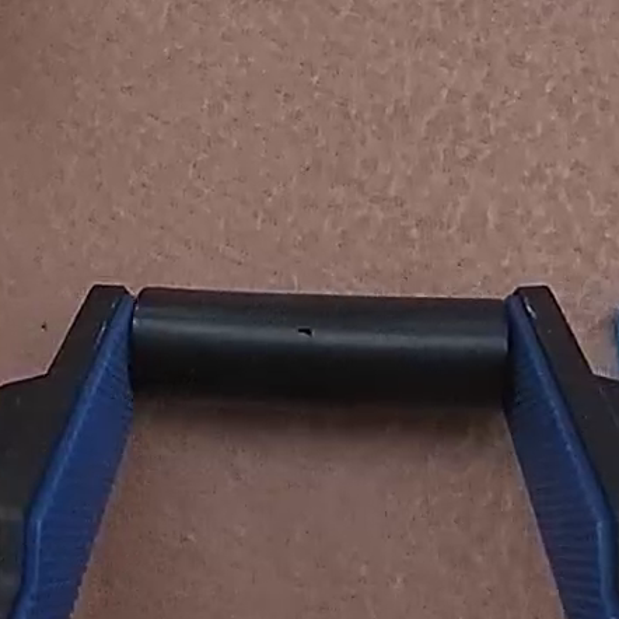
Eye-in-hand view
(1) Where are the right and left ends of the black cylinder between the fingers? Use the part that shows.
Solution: 509,356 and 130,335
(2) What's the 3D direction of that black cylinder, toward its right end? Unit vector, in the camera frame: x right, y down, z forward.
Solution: [1.00, 0.06, -0.05]
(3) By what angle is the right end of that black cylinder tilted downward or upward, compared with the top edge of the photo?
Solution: 3° down
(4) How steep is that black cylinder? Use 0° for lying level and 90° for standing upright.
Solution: 1°
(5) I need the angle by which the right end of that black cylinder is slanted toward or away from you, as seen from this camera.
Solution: 2° toward
